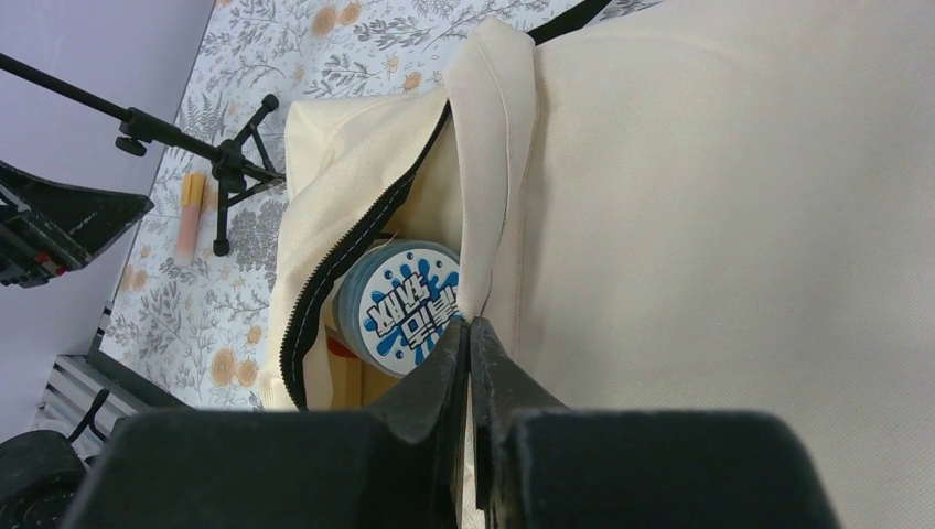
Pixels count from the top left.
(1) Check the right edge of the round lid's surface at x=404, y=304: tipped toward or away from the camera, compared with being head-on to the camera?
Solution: Away from the camera
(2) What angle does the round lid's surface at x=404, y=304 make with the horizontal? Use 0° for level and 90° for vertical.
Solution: 55°
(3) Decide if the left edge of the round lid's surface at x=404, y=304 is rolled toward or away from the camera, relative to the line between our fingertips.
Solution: Toward the camera
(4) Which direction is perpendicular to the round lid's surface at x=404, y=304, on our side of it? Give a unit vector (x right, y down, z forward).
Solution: [0.44, -0.01, -0.90]
